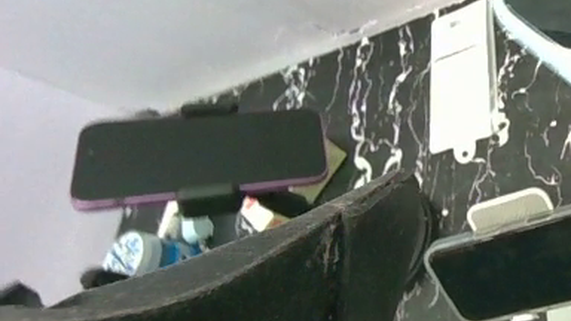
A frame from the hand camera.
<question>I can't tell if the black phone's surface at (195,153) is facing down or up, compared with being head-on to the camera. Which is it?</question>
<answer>Up</answer>
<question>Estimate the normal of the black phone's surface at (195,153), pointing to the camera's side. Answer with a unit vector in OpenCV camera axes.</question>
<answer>[-0.05, -0.58, -0.82]</answer>
